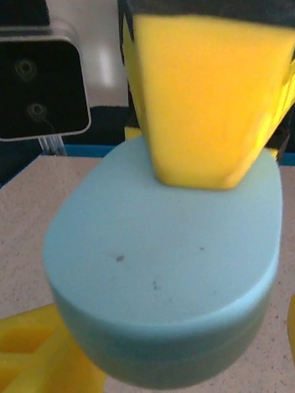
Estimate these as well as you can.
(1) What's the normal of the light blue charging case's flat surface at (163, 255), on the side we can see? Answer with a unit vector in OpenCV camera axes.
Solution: x=-0.09, y=-0.73, z=-0.68
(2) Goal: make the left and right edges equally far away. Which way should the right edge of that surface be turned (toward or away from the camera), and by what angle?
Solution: turn it 4 degrees away from the camera
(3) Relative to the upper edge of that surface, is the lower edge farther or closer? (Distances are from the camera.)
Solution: closer
